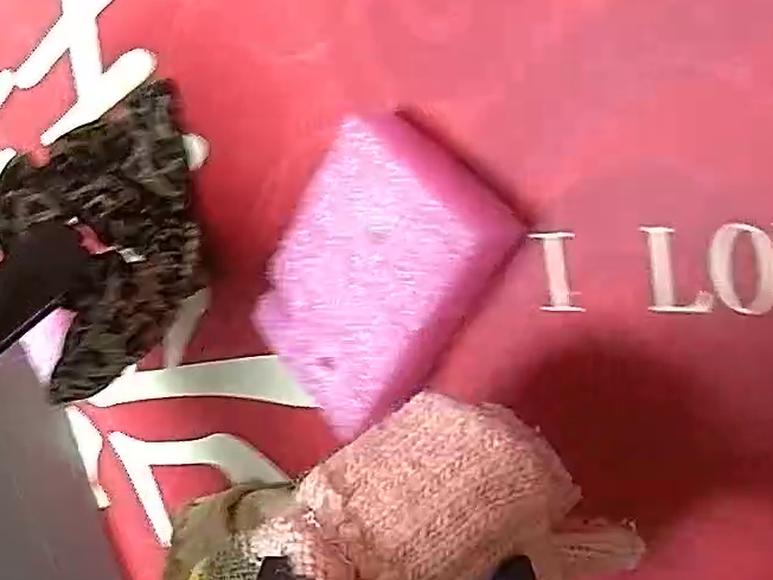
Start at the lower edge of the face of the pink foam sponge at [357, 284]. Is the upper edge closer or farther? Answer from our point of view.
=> closer
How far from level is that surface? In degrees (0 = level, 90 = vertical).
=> 1 degree
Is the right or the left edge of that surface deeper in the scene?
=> left
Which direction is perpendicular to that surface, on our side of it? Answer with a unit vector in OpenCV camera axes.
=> x=-0.65, y=0.23, z=-0.73
